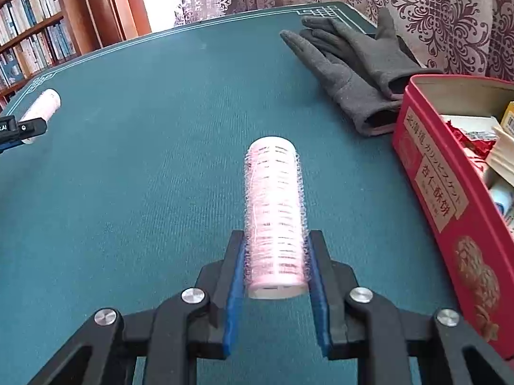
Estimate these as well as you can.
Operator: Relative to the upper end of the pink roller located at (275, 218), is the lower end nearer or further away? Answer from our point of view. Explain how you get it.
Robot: Ends: lower (278, 299); upper (273, 137)
Axis, upper to lower (right, down, forward): (-0.02, 0.82, -0.57)
Result: nearer
